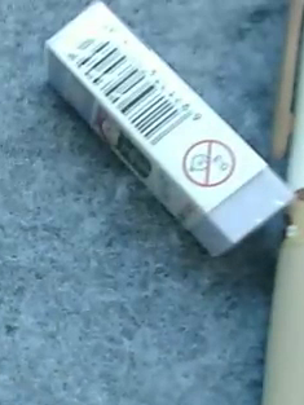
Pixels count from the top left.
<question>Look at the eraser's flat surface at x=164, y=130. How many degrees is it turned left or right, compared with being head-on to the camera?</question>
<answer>11° right</answer>
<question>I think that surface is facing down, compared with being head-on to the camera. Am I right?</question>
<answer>no</answer>
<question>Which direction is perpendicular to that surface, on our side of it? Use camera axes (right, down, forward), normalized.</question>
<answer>[0.17, -0.22, -0.96]</answer>
